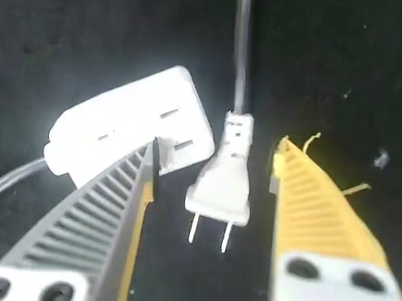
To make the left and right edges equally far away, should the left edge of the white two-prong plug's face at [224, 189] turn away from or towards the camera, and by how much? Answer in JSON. {"turn": "towards", "degrees": 3}
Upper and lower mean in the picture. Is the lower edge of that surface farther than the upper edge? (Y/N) Y
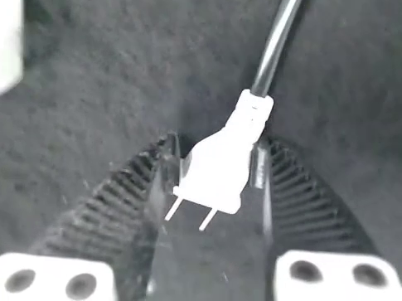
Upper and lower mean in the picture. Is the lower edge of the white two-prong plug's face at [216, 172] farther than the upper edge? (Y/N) Y
